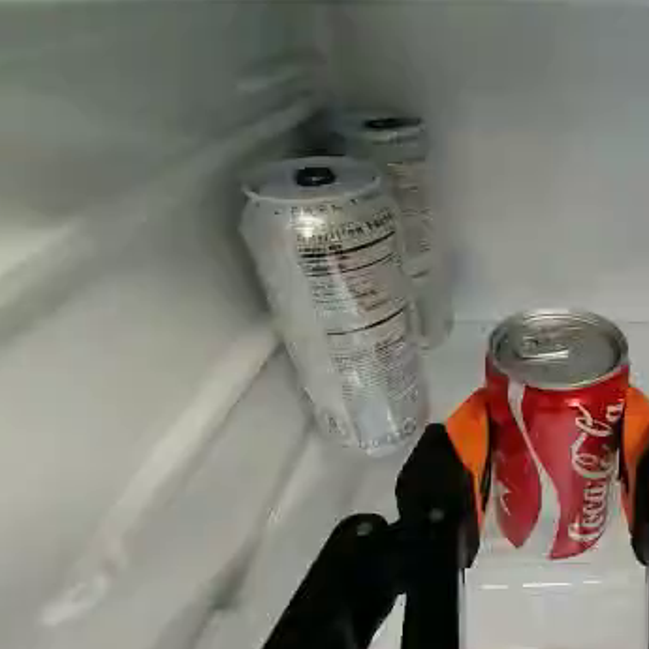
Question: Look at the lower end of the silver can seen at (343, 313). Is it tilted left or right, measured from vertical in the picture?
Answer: Right

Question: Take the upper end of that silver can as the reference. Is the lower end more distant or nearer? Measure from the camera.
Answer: More distant

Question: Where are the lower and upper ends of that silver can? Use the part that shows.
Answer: (387, 455) and (296, 158)

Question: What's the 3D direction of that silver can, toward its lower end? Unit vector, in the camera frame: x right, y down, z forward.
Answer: (0.25, 0.84, 0.49)

